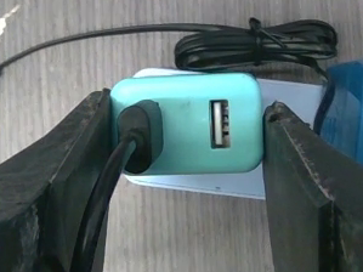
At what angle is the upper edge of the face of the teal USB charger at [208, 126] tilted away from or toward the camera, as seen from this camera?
3° toward
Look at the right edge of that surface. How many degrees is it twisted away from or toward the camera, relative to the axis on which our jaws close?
3° toward
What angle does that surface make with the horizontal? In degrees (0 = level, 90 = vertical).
2°
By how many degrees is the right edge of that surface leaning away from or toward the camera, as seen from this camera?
2° toward
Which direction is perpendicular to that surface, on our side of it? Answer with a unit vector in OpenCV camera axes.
x=-0.09, y=0.07, z=-0.99
